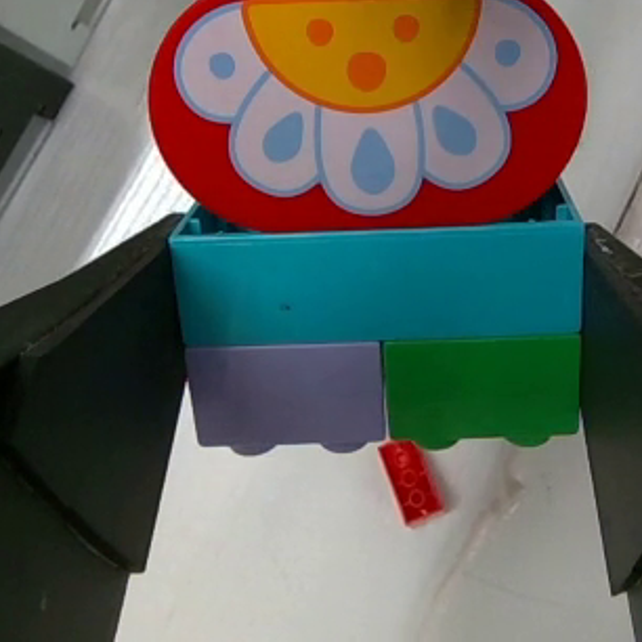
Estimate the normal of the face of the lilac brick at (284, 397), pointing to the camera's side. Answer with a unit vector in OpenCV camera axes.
x=-0.09, y=0.53, z=-0.84
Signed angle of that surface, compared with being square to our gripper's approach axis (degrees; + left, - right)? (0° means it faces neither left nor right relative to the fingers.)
-1
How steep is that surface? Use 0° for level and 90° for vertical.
29°
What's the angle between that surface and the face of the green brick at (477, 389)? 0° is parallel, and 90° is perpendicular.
0°
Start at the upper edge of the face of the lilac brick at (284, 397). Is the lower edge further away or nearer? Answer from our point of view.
Further away
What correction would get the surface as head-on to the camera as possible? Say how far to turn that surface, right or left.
Turn it 9° right
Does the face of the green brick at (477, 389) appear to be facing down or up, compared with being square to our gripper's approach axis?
Up
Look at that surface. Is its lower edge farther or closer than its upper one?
Farther
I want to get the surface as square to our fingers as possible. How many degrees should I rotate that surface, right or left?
Turn it 1° left
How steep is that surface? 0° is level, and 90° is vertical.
28°
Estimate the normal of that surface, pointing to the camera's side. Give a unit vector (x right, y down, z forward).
x=-0.09, y=0.52, z=-0.85
